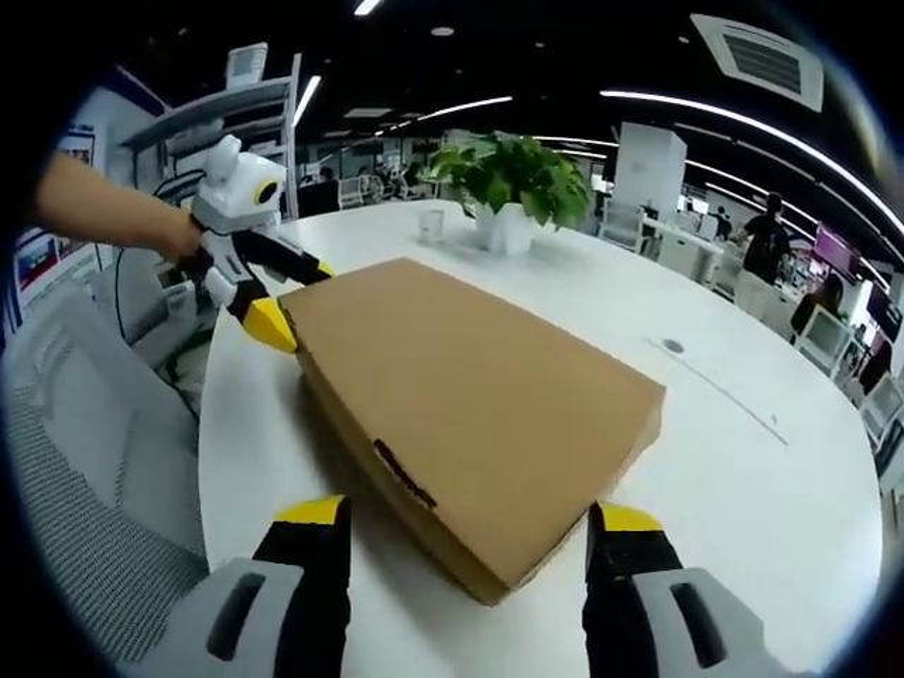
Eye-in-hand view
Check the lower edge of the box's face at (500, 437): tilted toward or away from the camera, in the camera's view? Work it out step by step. Normal (right, down, forward): (-0.08, -0.83, -0.56)
Result: Toward.
